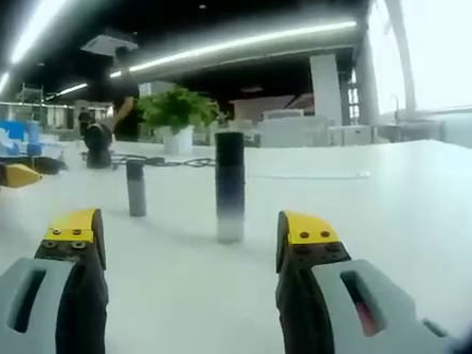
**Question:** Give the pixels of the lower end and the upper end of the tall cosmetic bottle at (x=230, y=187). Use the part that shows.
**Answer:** (x=230, y=242) and (x=228, y=131)

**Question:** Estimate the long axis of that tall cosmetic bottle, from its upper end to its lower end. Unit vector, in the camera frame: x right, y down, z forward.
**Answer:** [0.03, 0.97, 0.24]

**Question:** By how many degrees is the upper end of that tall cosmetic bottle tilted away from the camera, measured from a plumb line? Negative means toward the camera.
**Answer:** -1

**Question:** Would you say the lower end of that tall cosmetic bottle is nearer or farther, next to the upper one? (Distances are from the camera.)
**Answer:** Farther.

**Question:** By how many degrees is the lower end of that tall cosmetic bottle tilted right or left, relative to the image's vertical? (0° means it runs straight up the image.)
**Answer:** Right by 1 degree.

